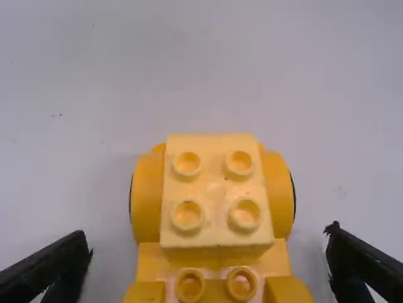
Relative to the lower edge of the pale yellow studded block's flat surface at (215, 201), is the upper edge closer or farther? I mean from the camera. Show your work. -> Normal (right, down, forward): (0.01, -0.50, -0.87)
Result: farther
